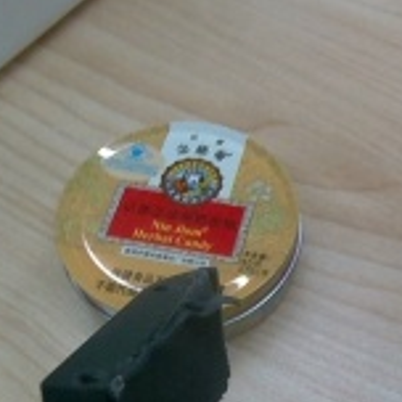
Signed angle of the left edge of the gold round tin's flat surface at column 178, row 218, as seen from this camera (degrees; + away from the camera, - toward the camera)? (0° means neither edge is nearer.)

11

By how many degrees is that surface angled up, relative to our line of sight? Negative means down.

33

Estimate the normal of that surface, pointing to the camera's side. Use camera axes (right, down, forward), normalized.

(-0.13, -0.57, -0.81)

